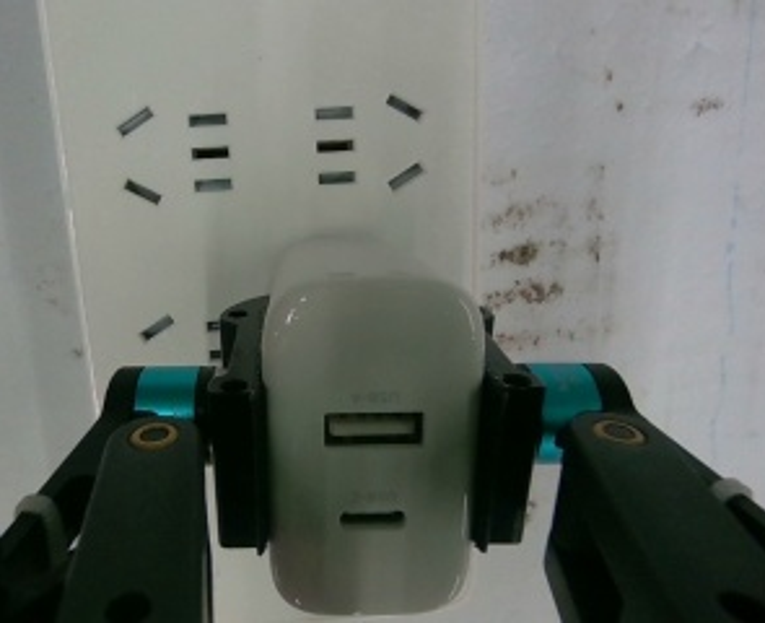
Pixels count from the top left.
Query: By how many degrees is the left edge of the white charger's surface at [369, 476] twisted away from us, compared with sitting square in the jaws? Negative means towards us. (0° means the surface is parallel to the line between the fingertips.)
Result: -1
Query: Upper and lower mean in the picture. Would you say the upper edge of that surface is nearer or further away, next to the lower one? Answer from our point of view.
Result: nearer
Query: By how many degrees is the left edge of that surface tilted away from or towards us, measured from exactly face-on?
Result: 10° towards us
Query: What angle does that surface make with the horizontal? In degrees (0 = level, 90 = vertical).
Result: 2°
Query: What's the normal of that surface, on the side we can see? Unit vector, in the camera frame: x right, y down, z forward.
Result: [0.18, 0.22, -0.96]
